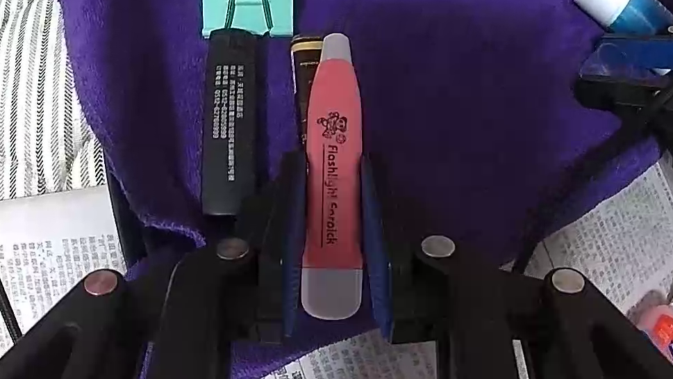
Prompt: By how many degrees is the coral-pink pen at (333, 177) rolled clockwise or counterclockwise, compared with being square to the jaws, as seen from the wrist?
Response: 2 degrees CW

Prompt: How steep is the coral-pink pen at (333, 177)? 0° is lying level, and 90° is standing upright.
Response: 4 degrees

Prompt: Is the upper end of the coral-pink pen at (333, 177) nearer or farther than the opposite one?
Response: farther

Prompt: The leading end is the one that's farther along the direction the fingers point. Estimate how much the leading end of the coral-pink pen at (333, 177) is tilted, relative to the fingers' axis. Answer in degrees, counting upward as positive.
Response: 47

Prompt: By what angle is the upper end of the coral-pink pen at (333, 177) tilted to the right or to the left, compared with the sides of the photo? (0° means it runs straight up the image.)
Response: 1 degree right

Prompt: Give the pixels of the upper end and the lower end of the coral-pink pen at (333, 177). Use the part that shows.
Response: (336, 33) and (330, 319)

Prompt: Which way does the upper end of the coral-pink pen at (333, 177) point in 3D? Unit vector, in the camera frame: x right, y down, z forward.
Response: [0.02, -0.99, 0.17]

